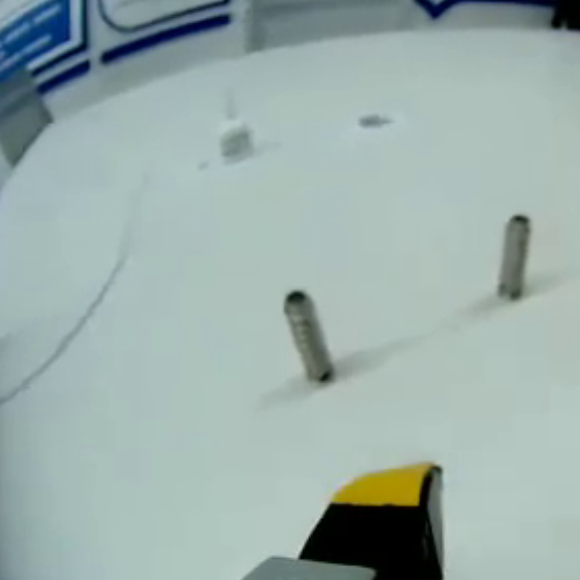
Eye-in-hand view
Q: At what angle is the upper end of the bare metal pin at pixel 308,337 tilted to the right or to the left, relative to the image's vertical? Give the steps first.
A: Ends: upper 294,291; lower 324,382
Result: Left by 18 degrees
